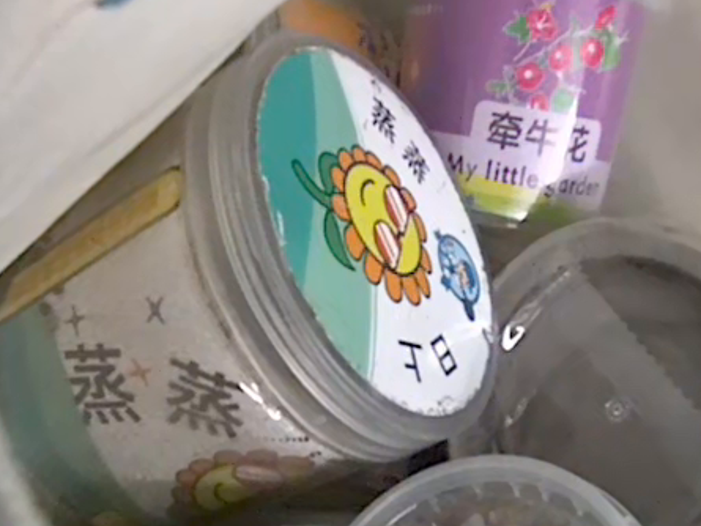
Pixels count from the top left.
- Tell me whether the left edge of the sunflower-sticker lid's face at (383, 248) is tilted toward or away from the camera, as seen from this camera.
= toward
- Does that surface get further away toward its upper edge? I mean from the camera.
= yes
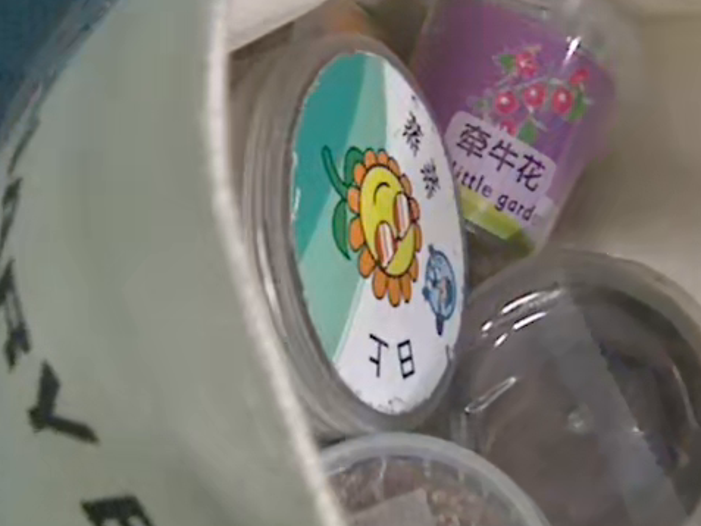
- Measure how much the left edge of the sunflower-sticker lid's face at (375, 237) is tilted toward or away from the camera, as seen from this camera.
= 49 deg toward
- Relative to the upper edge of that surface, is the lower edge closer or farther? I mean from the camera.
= closer
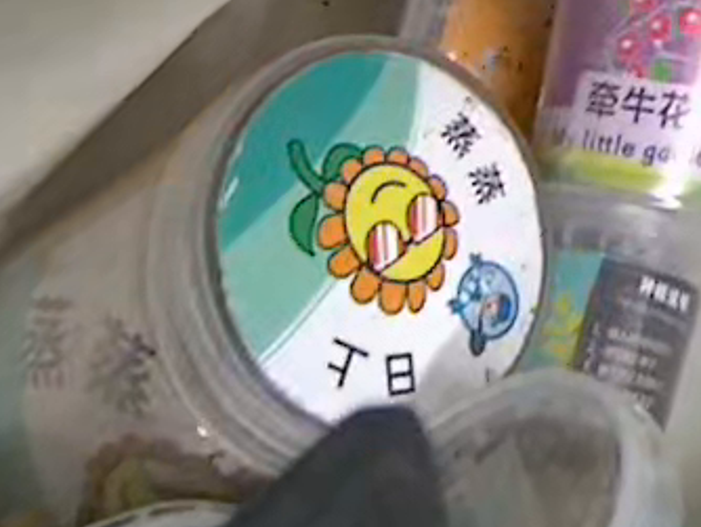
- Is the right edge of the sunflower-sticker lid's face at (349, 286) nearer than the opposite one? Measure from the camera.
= no
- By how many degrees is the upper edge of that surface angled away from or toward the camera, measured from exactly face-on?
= 4 deg away
